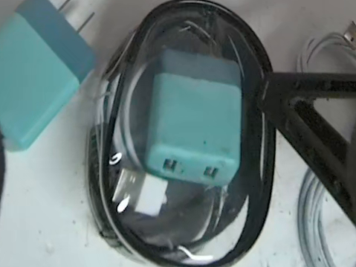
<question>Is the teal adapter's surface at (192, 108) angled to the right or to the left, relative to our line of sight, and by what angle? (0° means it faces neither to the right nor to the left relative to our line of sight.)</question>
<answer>Right by 21 degrees.</answer>
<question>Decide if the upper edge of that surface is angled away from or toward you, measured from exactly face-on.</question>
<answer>Away.</answer>
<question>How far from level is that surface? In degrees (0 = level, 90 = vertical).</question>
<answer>17 degrees.</answer>
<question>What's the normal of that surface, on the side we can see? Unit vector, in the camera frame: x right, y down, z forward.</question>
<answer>[0.32, -0.27, -0.91]</answer>
